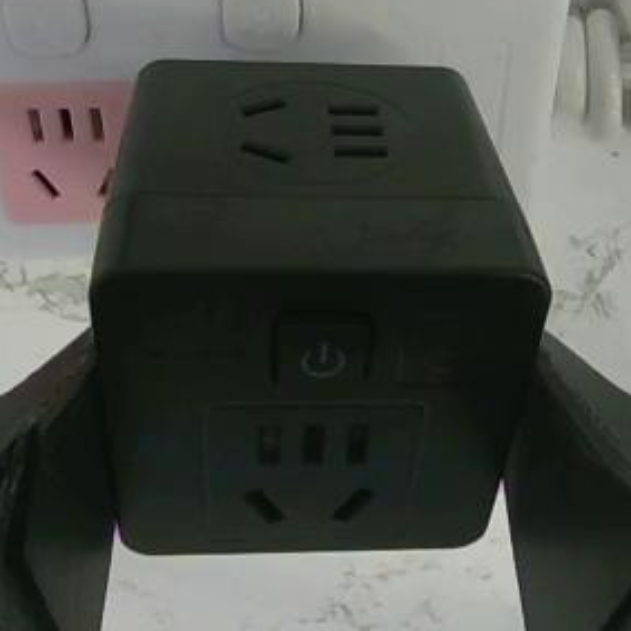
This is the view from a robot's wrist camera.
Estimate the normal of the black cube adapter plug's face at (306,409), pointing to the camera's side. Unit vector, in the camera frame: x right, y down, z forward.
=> (0.04, 0.63, -0.77)
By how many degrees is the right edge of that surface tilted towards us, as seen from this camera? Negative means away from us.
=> -3
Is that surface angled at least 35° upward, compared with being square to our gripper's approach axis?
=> No.
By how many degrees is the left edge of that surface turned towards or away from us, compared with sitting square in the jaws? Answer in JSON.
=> {"direction": "towards", "degrees": 3}
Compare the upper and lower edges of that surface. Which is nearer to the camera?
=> The upper edge.
